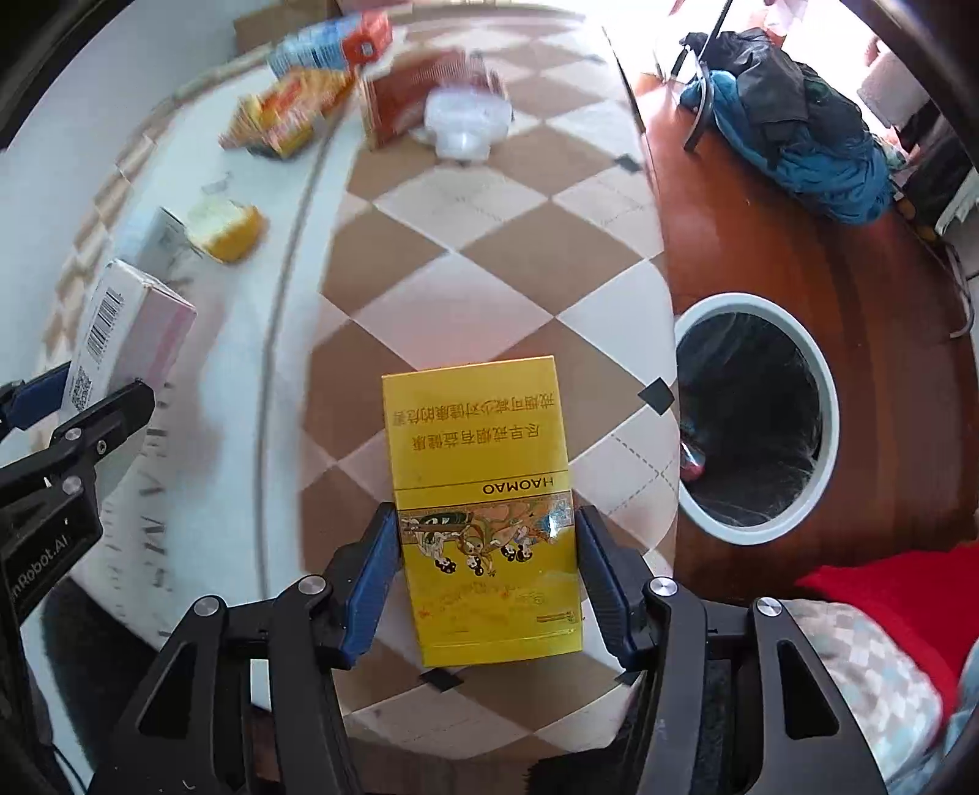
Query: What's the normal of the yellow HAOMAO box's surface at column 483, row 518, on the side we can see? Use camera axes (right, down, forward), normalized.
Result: (0.01, -0.12, -0.99)
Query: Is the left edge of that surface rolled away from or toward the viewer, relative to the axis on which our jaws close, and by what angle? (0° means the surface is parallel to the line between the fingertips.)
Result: 0 degrees
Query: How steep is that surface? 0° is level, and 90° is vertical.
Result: 4 degrees
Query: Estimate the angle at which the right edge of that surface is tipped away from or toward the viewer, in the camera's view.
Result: Toward by 1 degree
